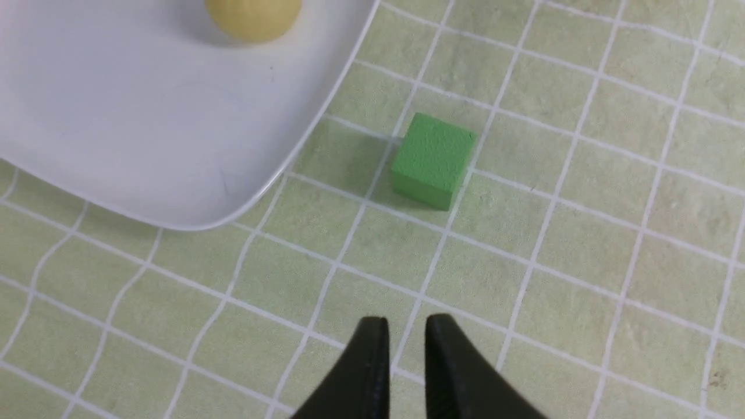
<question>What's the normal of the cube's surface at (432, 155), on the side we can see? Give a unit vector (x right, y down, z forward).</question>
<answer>[-0.07, -0.28, -0.96]</answer>
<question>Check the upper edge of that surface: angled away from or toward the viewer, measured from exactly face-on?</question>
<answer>away from the viewer</answer>
